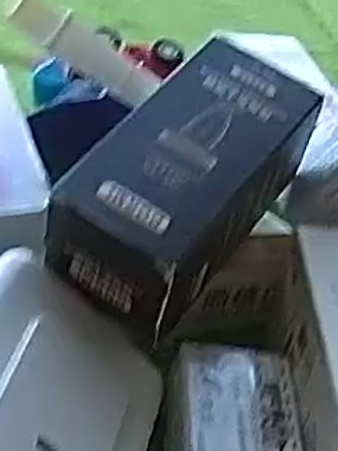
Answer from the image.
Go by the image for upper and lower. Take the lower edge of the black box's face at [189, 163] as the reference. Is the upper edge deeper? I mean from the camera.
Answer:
yes
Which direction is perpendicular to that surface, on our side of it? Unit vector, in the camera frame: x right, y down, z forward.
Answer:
(0.16, -0.58, -0.80)
